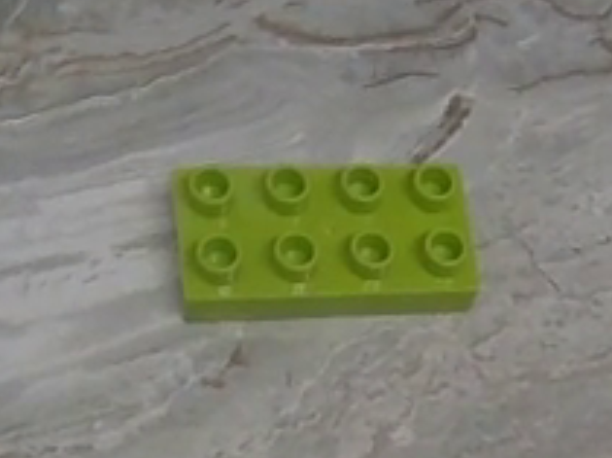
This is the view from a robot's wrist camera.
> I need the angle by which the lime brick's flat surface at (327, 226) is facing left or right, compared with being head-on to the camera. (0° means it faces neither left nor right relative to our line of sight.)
right by 9 deg
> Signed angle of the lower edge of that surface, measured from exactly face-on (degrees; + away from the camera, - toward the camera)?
-35
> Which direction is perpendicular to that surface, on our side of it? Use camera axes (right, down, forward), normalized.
x=0.11, y=-0.57, z=-0.82
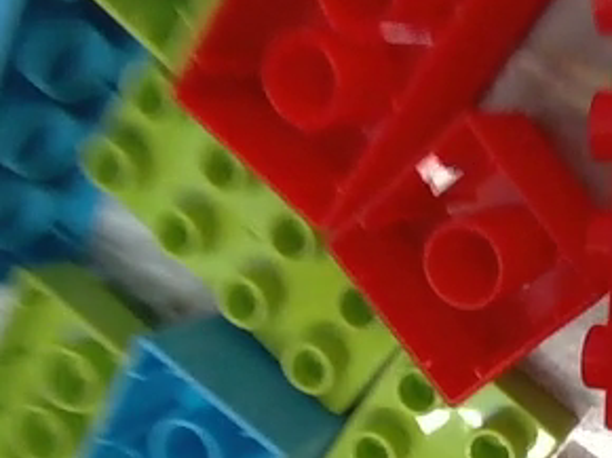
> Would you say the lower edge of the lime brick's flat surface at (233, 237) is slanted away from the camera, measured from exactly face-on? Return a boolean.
true
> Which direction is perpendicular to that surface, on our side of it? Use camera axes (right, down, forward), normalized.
x=-0.58, y=0.17, z=-0.80
